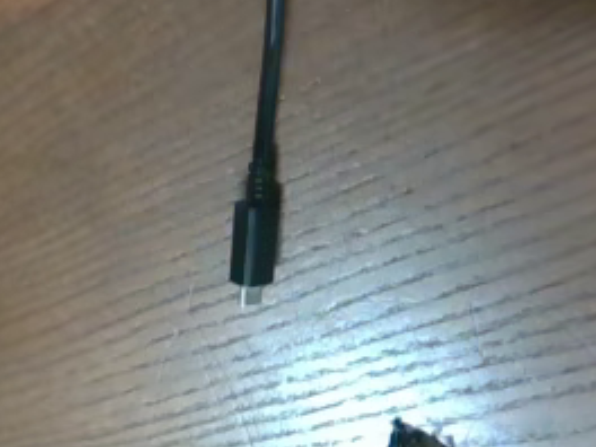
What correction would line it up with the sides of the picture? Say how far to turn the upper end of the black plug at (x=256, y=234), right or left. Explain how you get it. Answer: Ends: upper (x=263, y=162); lower (x=249, y=306)
Result: Turn it left by 5°.
